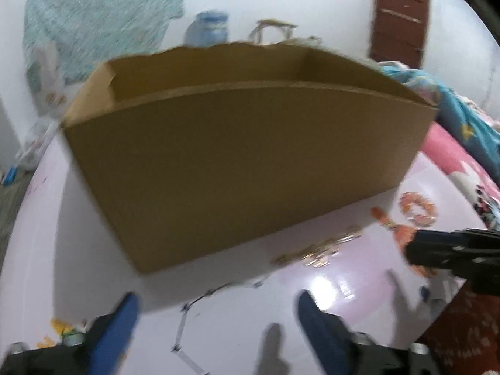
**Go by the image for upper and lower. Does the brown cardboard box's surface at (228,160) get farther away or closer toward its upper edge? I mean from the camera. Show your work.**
Normal (right, down, forward): x=0.43, y=0.66, z=-0.62
Result: closer

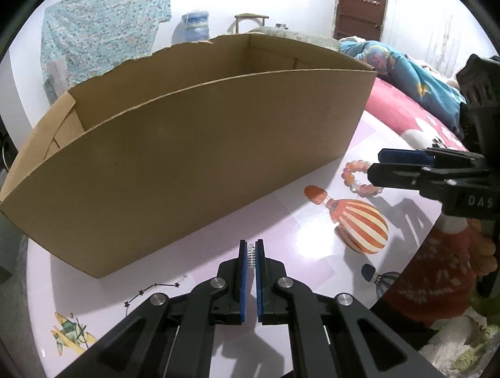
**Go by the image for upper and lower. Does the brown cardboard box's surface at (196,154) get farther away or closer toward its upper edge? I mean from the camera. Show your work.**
Normal (right, down, forward): x=0.53, y=0.70, z=-0.48
Result: closer

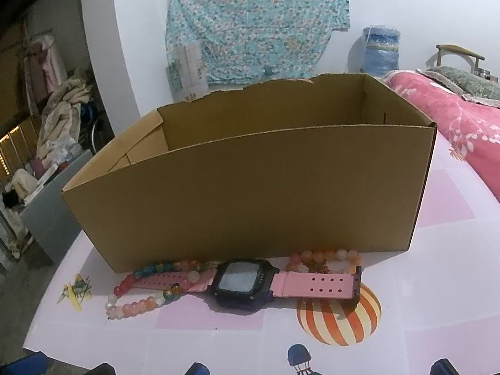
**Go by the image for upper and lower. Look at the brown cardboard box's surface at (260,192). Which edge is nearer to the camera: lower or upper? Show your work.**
Normal (right, down, forward): x=-0.15, y=0.56, z=-0.81
Result: upper

